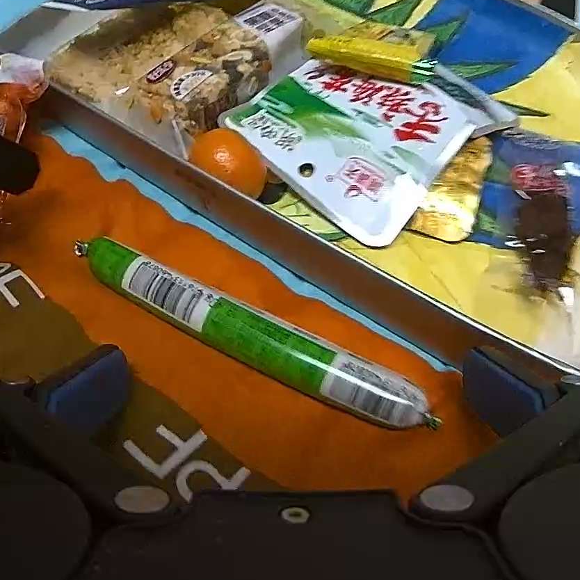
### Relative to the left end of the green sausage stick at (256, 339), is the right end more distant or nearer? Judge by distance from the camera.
nearer

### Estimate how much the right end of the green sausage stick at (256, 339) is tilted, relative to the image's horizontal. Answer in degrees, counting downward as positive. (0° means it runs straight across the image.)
27

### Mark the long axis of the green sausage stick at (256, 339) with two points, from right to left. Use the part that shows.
(438, 423) and (80, 244)

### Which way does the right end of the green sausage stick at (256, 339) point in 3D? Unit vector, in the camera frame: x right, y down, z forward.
x=0.88, y=0.41, z=-0.24

